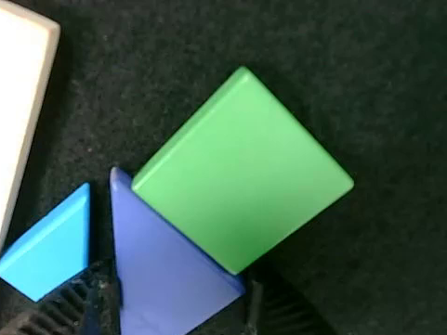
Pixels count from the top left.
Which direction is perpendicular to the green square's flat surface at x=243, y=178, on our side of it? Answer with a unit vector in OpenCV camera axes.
(0.08, 0.41, -0.91)
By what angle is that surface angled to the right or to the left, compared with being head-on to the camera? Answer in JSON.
{"direction": "right", "degrees": 8}
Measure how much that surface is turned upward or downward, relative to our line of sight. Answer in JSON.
{"direction": "down", "degrees": 26}
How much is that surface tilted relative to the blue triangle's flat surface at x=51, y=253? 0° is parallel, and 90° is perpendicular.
2°.
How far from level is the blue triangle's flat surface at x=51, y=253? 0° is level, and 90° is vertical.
2°.
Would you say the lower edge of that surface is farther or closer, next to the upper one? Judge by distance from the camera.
Farther.
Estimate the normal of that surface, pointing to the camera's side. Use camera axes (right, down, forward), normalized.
(0.11, 0.41, -0.90)
